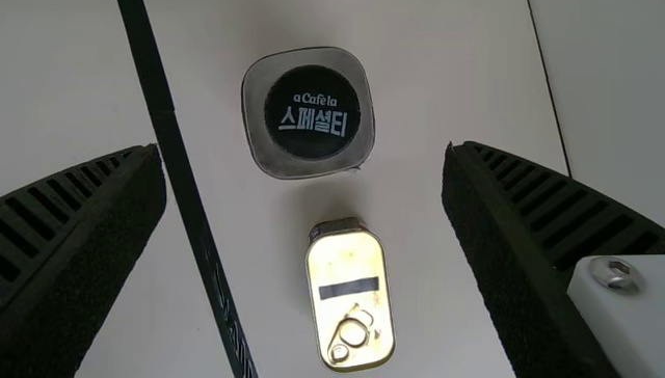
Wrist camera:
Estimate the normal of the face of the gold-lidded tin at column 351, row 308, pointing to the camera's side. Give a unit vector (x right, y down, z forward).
x=0.07, y=0.17, z=-0.98
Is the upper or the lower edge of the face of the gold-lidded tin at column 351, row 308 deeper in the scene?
Lower.
